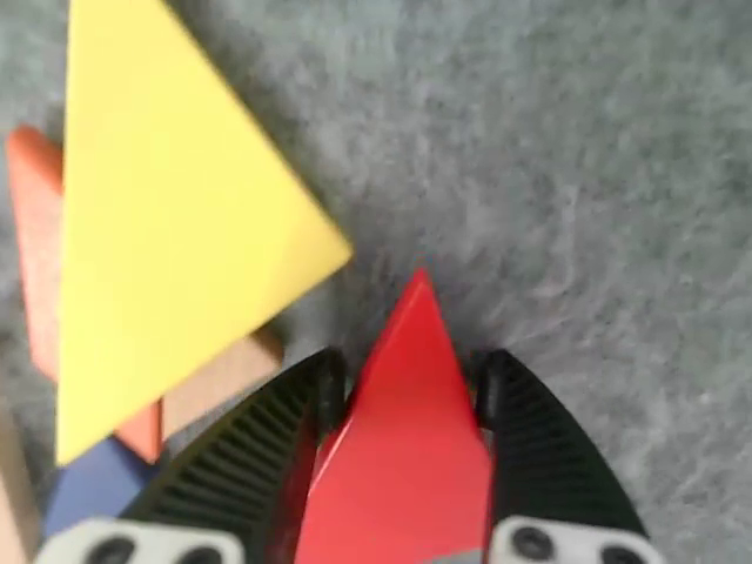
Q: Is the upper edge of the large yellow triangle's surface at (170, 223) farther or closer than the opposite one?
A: closer
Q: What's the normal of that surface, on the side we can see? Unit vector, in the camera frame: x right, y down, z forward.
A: [0.13, 0.31, -0.94]
